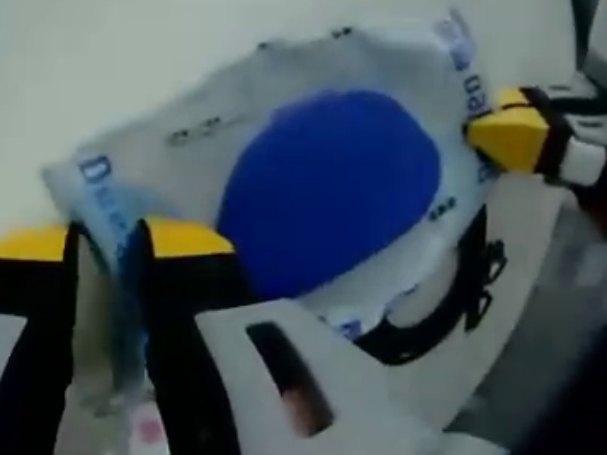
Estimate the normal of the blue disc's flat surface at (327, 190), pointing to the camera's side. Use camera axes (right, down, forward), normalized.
[0.45, 0.16, -0.88]
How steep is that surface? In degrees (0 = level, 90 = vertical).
3 deg.
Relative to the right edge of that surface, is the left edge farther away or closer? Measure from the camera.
Closer.
